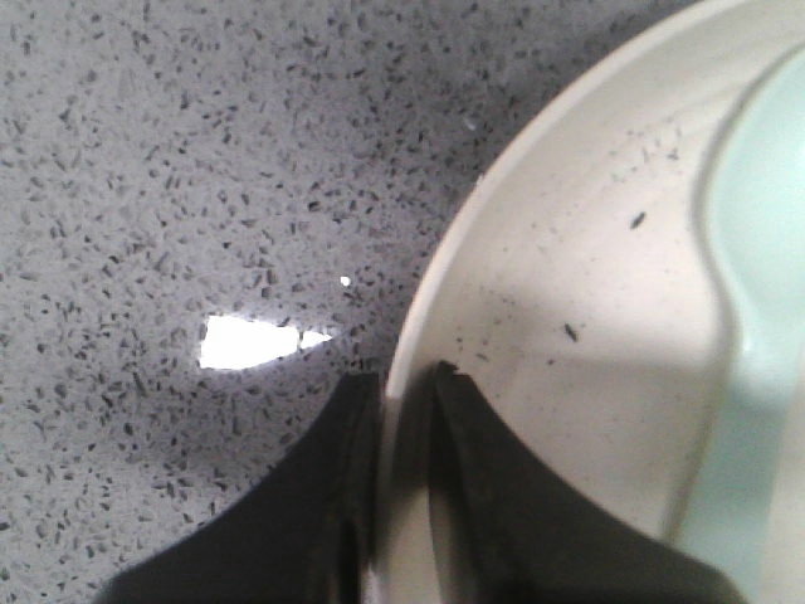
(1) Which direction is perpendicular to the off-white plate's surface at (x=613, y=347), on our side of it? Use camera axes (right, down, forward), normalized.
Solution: (0.00, 0.15, -0.99)
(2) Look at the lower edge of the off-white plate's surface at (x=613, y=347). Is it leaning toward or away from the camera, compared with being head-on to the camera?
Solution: away from the camera
